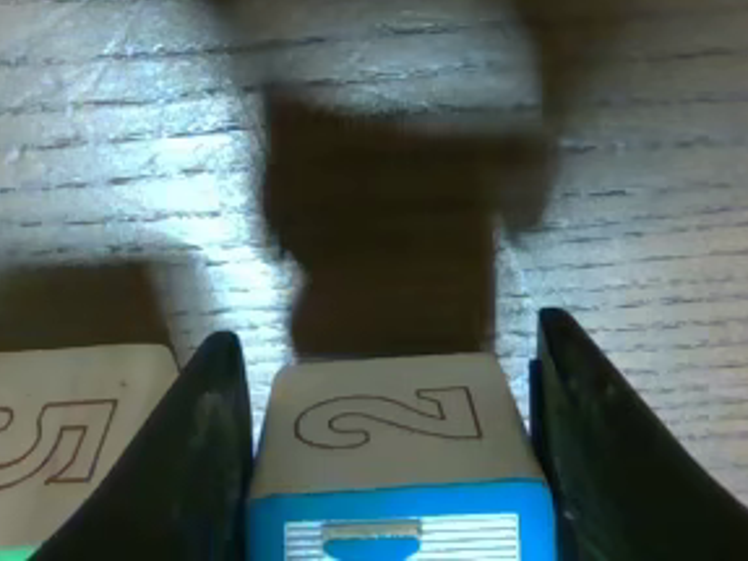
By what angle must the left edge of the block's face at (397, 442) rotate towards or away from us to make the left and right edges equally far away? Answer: Turn it 3° towards us
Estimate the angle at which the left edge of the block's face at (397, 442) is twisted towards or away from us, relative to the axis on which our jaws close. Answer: 3° away from us
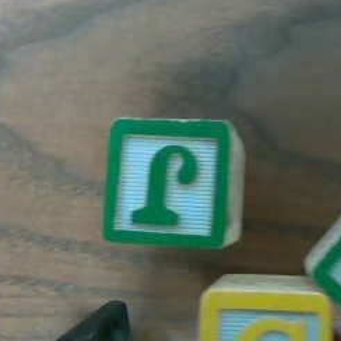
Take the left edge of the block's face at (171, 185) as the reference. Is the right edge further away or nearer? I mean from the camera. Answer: Nearer
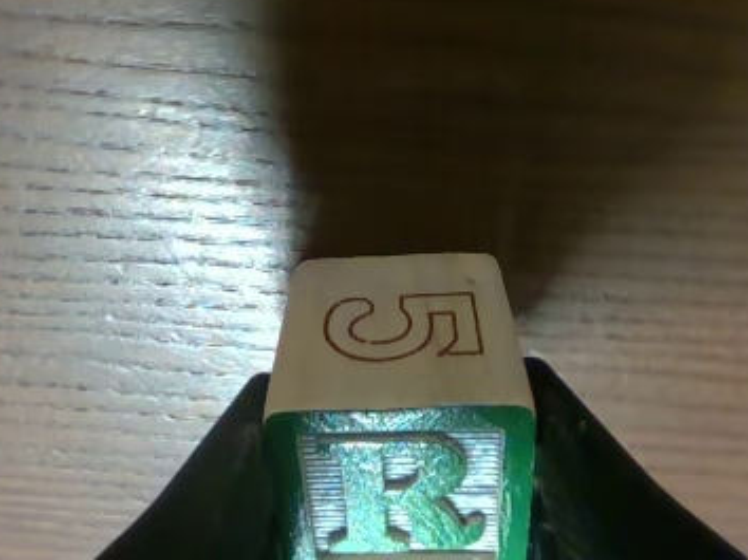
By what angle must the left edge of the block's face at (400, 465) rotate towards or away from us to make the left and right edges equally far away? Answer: 0°
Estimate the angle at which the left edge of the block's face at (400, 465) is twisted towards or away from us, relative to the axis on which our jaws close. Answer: 0°
